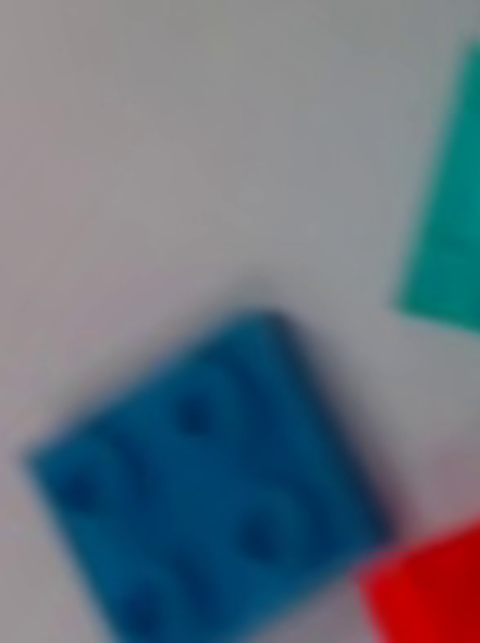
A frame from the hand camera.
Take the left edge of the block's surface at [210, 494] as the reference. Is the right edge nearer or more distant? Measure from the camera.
nearer
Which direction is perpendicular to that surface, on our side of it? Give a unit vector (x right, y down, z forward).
x=-0.44, y=0.02, z=-0.90
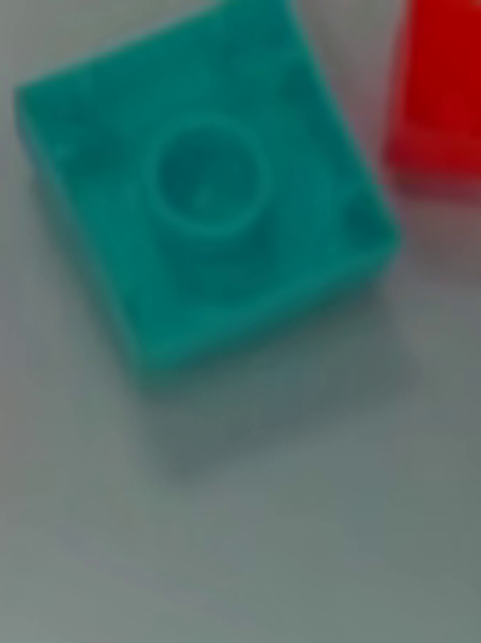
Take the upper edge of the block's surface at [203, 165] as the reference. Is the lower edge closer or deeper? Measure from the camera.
closer
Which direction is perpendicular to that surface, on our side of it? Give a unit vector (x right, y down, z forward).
x=0.10, y=-0.31, z=-0.95
